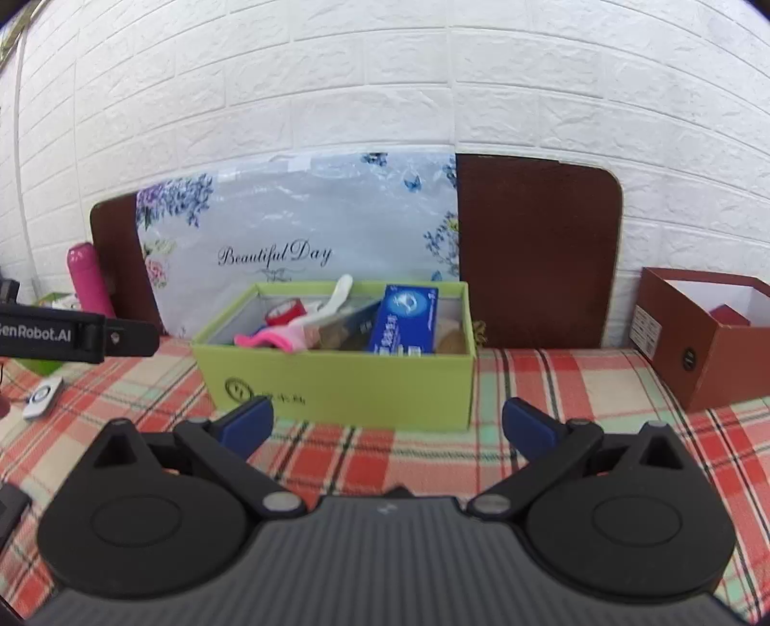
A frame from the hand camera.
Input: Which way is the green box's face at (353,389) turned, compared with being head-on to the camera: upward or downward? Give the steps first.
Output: Normal (right, down, forward): [-0.15, 0.49, -0.86]
Result: downward
